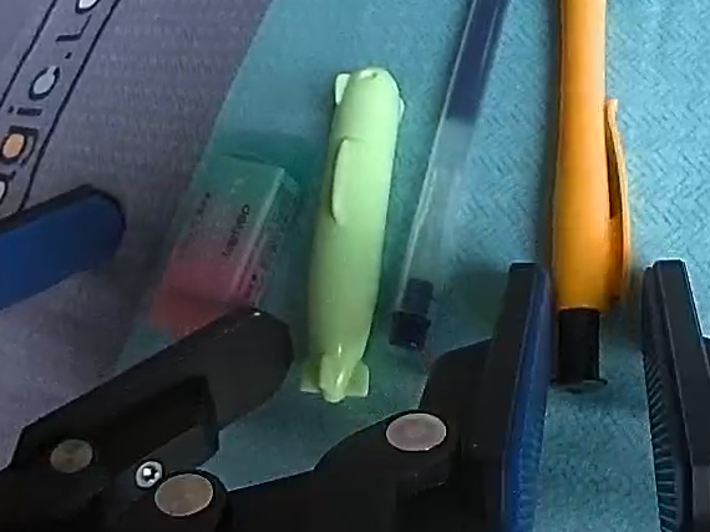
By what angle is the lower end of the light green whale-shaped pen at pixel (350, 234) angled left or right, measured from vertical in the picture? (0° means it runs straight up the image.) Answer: 7 deg left
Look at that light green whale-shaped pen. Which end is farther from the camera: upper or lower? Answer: the upper end
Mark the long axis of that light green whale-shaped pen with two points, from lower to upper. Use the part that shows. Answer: (332, 403) and (376, 66)
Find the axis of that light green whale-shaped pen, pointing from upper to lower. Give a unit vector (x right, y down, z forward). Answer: x=-0.13, y=0.97, z=-0.22
